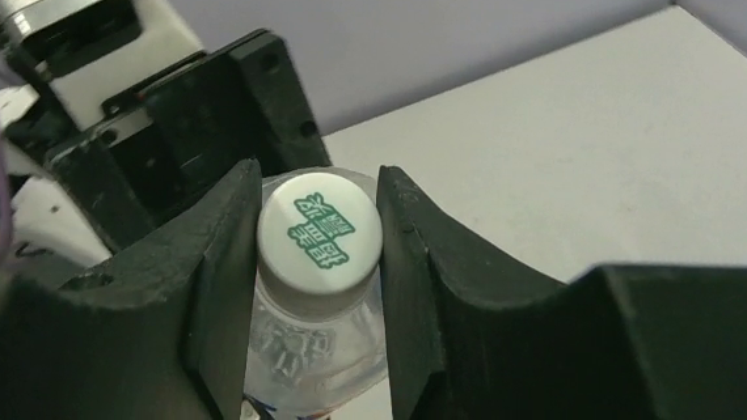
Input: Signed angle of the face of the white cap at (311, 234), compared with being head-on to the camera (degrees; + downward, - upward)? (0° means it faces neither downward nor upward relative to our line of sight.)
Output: -19
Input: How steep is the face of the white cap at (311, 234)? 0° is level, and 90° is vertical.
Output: 16°
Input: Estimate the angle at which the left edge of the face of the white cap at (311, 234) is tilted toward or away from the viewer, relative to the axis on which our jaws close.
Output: away by 2°
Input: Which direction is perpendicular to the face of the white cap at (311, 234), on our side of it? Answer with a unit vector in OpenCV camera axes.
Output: [0.04, -0.37, -0.93]
